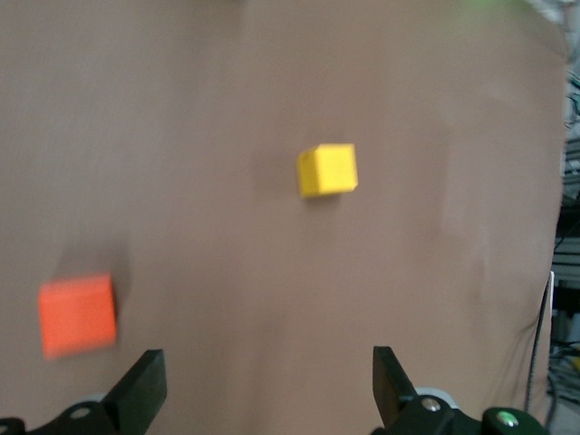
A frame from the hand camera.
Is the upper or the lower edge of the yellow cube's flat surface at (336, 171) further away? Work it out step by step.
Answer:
Normal (right, down, forward): (0.45, -0.09, -0.89)
Result: Upper
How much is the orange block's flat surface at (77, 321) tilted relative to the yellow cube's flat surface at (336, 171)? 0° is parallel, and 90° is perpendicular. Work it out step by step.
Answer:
Normal (right, down, forward): (0.43, -0.06, -0.90)
Other normal: (0.45, -0.09, -0.89)
Result: 2 degrees
